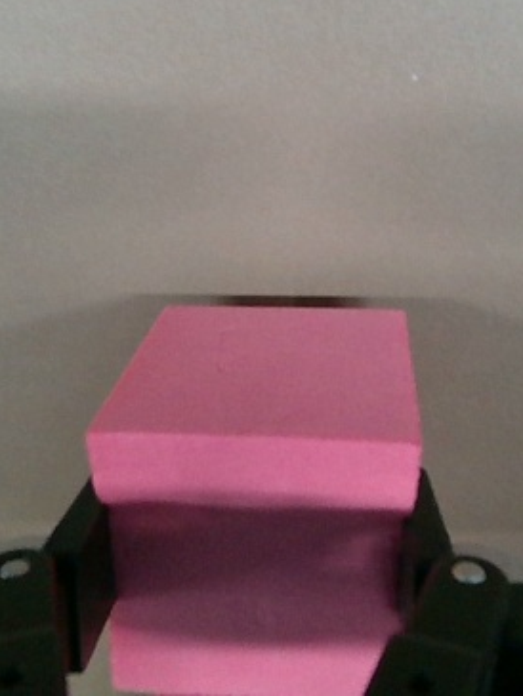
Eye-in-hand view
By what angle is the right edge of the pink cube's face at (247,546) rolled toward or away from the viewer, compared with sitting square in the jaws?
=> toward by 3 degrees
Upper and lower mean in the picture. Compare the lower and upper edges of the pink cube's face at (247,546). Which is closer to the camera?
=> upper
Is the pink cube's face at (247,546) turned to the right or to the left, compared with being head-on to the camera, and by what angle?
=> left by 9 degrees
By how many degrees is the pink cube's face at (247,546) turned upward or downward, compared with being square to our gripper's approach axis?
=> down by 13 degrees
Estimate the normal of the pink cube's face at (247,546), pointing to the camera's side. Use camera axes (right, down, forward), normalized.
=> x=-0.11, y=0.43, z=-0.90
